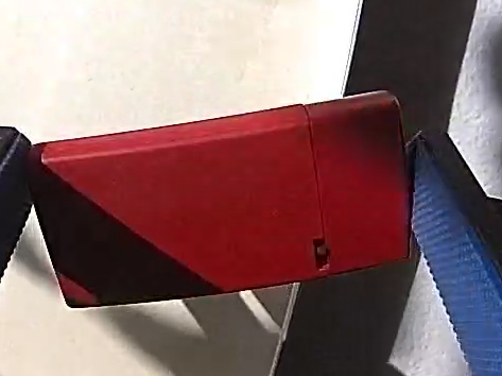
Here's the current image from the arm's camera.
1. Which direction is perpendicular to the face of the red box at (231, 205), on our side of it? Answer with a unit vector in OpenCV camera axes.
(0.05, 0.35, -0.94)
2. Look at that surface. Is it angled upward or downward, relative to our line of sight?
down
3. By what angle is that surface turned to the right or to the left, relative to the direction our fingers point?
0°
